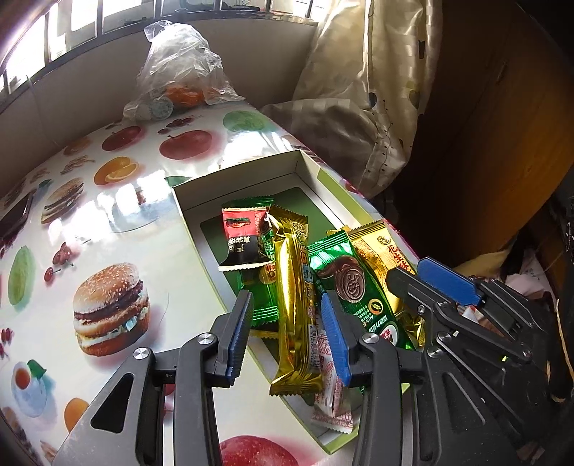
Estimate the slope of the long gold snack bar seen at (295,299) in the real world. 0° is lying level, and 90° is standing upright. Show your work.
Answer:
Ends: upper (288,204); lower (301,394)
Axis, lower to upper (right, down, forward): x=-0.05, y=-0.83, z=0.55
Up: x=0.14, y=-0.58, z=-0.80
Result: 2°.
